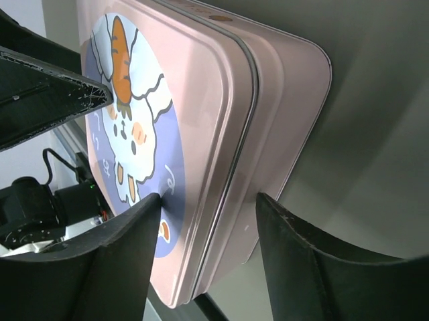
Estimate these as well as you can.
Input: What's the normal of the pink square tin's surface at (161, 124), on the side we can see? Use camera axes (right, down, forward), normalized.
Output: x=-0.77, y=0.22, z=-0.60
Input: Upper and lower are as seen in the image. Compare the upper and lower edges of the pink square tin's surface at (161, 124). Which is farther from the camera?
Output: Lower
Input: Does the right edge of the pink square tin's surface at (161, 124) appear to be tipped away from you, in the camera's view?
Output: No
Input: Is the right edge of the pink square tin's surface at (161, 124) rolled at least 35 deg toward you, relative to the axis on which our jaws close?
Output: Yes
